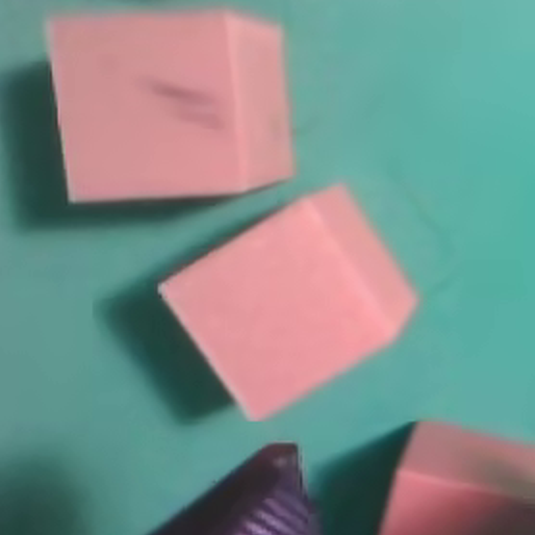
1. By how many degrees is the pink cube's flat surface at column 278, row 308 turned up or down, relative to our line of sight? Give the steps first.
Normal (right, down, forward): x=-0.22, y=0.25, z=-0.94
Result: Down by 17°
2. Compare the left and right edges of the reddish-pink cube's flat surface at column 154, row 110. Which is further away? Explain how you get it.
Normal (right, down, forward): x=-0.28, y=0.22, z=-0.93
Result: Left
